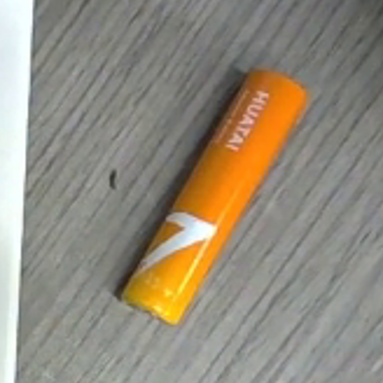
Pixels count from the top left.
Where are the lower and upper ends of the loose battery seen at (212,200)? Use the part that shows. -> (146,315) and (284,75)
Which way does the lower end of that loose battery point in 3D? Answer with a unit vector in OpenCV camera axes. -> [-0.47, 0.85, -0.22]
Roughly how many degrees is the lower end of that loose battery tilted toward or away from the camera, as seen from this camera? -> 13° toward.
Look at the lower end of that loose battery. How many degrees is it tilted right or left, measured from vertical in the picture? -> 30° left.
